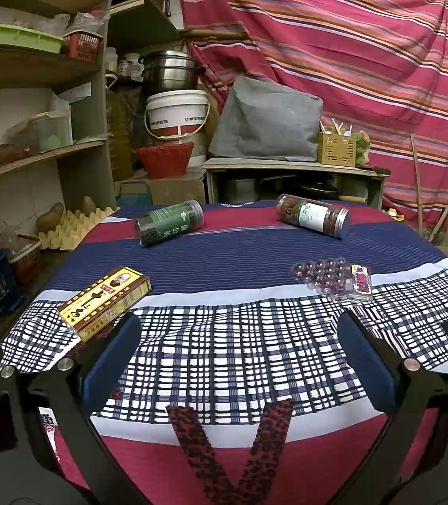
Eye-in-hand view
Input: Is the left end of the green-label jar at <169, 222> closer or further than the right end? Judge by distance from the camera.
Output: Closer
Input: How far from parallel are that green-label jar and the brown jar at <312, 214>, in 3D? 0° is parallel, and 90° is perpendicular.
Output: 87 deg
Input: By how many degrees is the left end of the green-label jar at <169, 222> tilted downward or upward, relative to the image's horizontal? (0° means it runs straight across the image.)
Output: Down by 22 deg
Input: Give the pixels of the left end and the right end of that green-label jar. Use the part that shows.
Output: <137, 236> and <202, 210>
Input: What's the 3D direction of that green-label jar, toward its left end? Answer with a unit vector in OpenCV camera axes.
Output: x=-0.77, y=0.40, z=-0.51
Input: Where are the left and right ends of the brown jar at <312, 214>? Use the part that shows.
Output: <275, 205> and <349, 225>
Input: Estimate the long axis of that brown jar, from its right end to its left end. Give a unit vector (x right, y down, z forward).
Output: x=-0.67, y=-0.32, z=0.67
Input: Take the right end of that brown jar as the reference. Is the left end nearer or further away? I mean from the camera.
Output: Further away
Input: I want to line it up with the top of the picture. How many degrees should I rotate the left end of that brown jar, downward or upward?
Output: Turn it down by 15 deg
